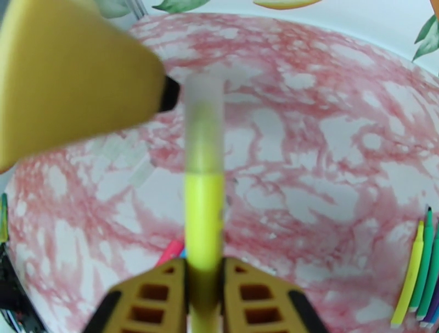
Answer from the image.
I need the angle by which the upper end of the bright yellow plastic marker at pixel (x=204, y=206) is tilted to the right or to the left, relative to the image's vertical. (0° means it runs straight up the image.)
0 degrees.

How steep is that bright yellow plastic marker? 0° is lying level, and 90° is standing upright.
26 degrees.

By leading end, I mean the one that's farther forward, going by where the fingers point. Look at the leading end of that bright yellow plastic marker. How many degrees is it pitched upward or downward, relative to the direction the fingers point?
Up by 61 degrees.

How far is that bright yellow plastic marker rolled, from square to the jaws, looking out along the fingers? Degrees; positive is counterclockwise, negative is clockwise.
-1

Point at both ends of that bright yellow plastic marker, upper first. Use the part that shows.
(x=205, y=74) and (x=203, y=332)

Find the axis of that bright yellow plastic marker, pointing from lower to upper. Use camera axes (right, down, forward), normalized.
x=0.01, y=-1.00, z=0.00

